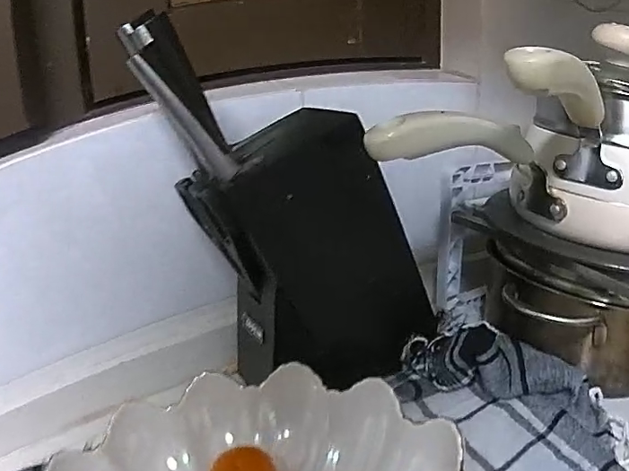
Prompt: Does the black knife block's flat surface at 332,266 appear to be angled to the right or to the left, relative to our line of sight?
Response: right

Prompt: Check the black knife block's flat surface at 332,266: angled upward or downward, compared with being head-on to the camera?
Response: down

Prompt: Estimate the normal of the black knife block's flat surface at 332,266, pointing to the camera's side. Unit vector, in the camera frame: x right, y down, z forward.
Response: [0.42, 0.26, -0.87]

